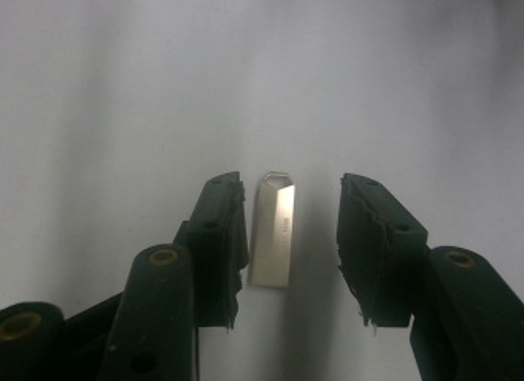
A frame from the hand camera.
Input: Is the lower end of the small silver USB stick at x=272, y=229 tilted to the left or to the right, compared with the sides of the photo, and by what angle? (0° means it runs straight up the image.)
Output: 7 degrees to the left.
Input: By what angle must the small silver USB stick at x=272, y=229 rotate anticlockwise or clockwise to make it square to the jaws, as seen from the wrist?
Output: Turn it 8 degrees anticlockwise.
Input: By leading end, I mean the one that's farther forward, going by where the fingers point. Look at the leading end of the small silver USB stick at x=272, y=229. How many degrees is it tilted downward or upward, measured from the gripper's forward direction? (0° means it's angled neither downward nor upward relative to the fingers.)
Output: 59 degrees upward.
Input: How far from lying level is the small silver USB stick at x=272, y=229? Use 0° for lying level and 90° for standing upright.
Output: 1 degree.
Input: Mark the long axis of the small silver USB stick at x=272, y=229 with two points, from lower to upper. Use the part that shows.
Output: x=265, y=287 and x=278, y=173
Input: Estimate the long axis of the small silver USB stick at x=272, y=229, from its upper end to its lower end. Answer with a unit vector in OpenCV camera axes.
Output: x=-0.12, y=0.96, z=-0.24
